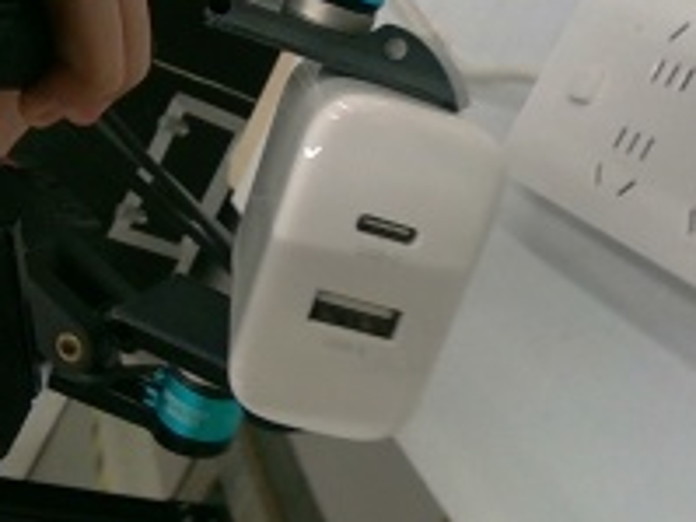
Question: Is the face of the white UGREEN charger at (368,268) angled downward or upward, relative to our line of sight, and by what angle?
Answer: down by 20°

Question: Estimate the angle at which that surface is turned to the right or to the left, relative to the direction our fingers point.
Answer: left by 1°

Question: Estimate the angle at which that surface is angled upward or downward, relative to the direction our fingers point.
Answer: up by 3°

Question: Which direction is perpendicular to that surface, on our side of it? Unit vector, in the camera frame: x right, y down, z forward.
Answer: x=0.04, y=0.34, z=-0.94

